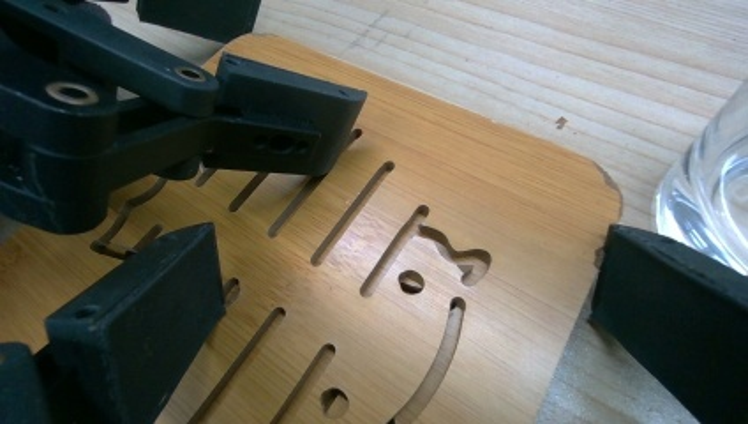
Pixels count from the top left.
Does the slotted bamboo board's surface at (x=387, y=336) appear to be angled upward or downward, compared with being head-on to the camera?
Up

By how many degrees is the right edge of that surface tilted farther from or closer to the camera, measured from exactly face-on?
5° closer

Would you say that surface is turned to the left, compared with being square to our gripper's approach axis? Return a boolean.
True

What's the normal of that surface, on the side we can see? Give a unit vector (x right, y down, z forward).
[-0.11, -0.44, -0.89]

